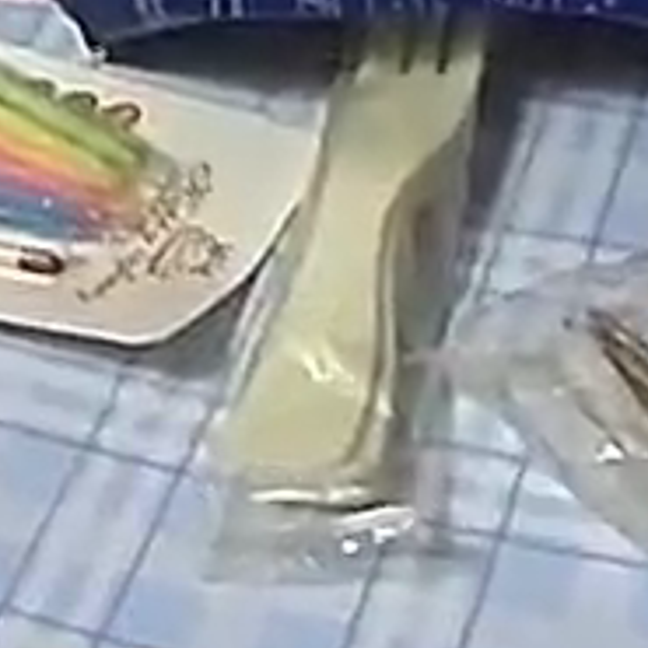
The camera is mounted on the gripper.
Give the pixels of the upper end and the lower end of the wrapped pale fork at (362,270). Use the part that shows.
(420,8) and (303,532)

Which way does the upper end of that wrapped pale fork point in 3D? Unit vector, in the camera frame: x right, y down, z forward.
x=0.18, y=-0.77, z=0.62

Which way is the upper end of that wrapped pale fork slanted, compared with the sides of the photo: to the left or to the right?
Right.

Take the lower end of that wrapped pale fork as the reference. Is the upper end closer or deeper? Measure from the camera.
Deeper.

